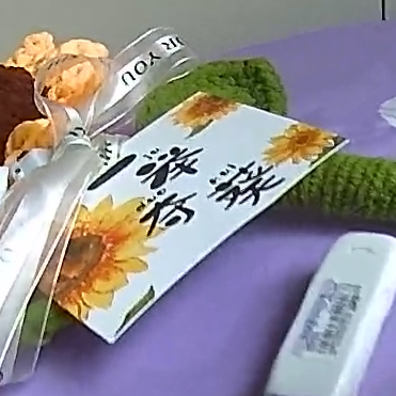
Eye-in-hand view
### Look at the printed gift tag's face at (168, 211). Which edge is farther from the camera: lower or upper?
upper

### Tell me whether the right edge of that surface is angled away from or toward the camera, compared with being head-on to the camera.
toward

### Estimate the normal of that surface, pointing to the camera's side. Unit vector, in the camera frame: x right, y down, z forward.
[-0.25, -0.76, -0.60]

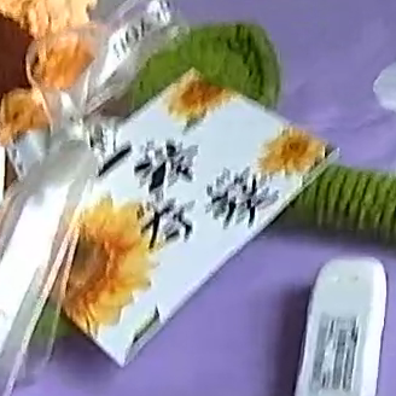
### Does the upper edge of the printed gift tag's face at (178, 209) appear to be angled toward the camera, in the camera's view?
no

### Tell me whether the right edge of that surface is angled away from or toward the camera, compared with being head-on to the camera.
toward

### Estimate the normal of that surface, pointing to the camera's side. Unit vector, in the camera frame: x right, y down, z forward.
[-0.24, -0.65, -0.72]

